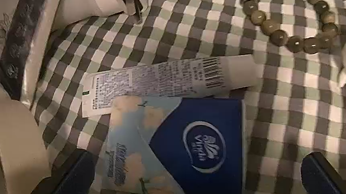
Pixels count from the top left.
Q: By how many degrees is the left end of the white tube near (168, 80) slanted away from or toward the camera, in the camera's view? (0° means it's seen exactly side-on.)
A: 19° away from the camera
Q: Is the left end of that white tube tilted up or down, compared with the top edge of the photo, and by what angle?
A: 6° down
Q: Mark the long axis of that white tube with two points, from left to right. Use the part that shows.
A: (78, 90) and (259, 70)
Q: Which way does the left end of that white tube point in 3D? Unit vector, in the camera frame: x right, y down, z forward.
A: [-0.96, 0.09, 0.28]
